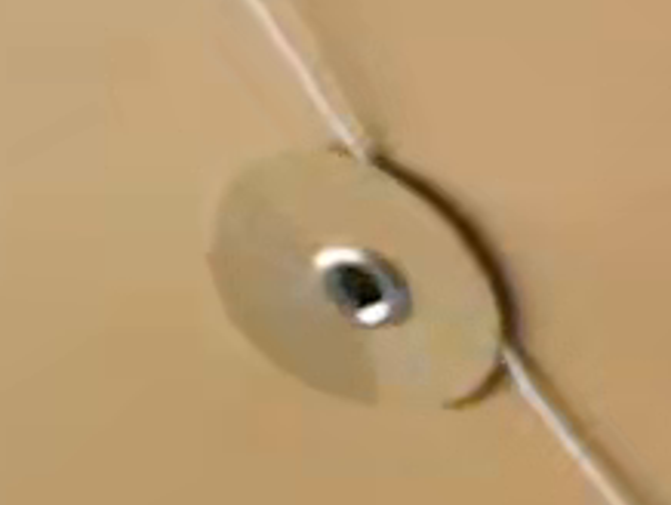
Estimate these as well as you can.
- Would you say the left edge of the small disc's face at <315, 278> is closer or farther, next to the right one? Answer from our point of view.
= farther
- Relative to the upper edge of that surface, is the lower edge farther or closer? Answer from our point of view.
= farther
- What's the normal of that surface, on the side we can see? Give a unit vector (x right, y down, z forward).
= x=-0.52, y=0.52, z=-0.68
